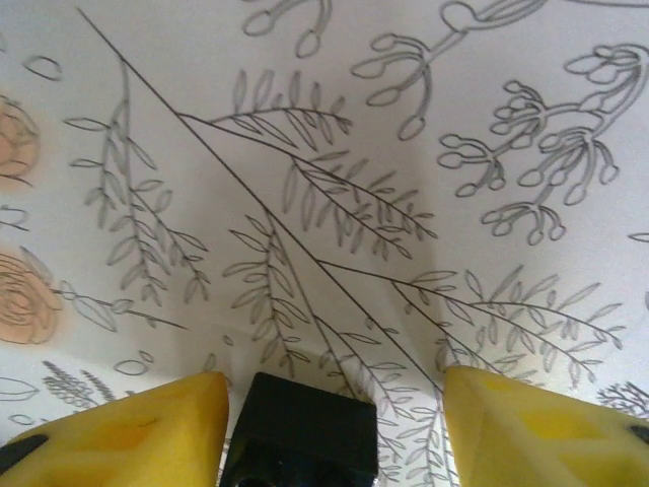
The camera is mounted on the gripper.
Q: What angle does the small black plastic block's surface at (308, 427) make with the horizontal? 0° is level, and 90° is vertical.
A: 84°
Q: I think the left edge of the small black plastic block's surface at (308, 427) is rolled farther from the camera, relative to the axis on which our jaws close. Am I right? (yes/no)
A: no
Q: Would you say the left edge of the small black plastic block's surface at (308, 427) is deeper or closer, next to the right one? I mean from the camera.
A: closer
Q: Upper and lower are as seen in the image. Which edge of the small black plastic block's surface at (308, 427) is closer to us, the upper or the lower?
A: the lower edge
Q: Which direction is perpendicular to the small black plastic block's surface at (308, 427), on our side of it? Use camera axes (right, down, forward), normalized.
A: (0.23, -0.85, -0.47)
